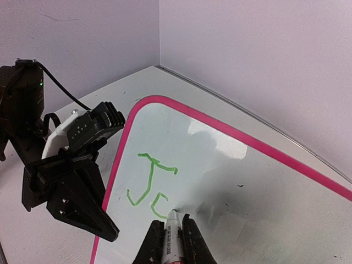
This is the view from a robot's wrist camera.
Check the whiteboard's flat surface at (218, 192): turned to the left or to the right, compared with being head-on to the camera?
Left
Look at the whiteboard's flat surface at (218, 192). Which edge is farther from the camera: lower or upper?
Lower
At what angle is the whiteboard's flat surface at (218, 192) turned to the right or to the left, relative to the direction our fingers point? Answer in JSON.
{"direction": "left", "degrees": 25}
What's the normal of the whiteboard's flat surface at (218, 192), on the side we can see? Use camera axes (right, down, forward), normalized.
[-0.38, 0.11, -0.92]
